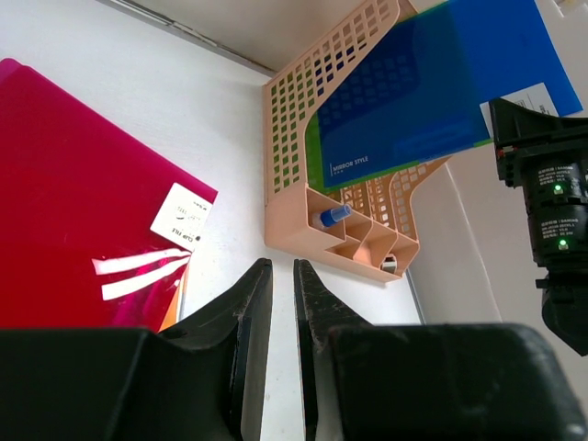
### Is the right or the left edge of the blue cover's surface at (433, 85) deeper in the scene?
The left edge

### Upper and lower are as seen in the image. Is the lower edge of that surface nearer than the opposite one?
Yes

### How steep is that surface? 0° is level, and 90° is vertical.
71°

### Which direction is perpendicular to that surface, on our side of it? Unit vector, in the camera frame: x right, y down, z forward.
(-0.52, -0.28, -0.81)

